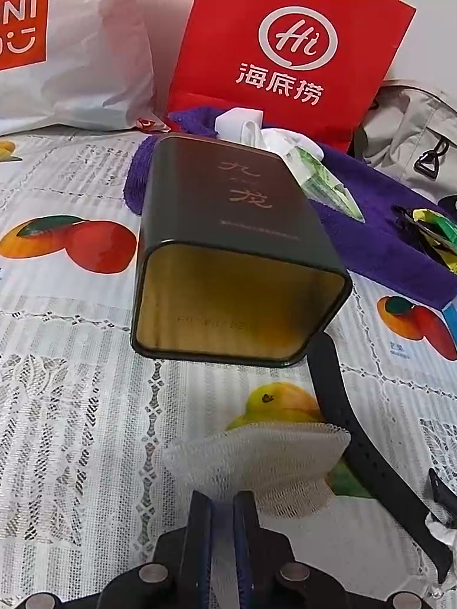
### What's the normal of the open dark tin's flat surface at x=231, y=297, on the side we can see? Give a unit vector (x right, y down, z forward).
x=0.11, y=0.71, z=-0.70

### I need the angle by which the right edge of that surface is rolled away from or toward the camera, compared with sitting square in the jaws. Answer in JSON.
{"direction": "away", "degrees": 6}

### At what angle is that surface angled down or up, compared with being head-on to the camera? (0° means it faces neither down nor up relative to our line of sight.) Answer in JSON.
{"direction": "down", "degrees": 44}

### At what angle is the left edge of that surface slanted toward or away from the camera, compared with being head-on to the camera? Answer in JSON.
{"direction": "toward", "degrees": 10}

